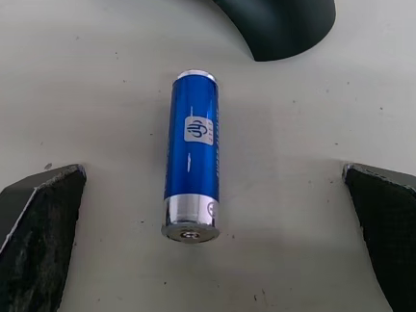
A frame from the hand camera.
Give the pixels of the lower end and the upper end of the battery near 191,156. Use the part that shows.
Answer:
190,242 and 192,70
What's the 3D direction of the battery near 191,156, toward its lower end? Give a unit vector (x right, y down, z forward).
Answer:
(0.01, 0.84, -0.54)
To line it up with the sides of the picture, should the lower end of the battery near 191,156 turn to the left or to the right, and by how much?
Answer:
turn it right by 1°
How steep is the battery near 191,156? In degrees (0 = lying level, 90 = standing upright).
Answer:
1°
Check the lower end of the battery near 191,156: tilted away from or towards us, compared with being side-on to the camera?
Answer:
towards
